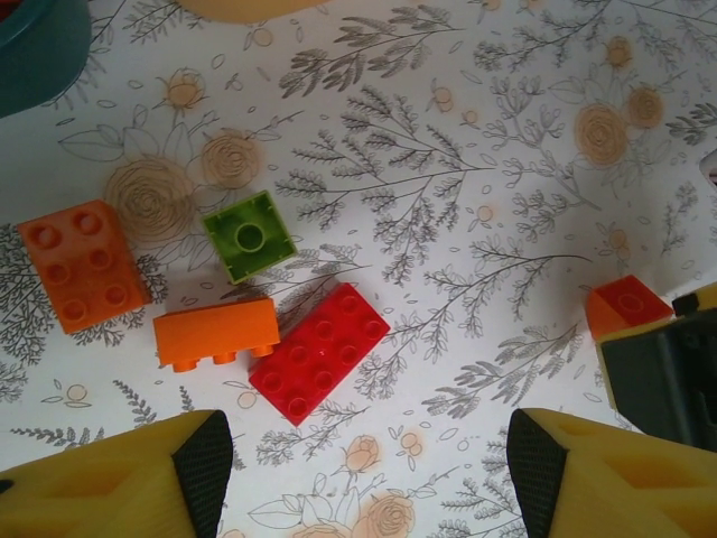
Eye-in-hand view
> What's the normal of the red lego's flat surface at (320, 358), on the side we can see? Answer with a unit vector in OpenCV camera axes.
[0.25, -0.04, -0.97]
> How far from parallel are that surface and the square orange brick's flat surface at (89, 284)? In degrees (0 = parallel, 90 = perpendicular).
2 degrees
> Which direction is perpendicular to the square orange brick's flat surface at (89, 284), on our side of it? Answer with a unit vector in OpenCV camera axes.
[0.26, -0.02, -0.96]
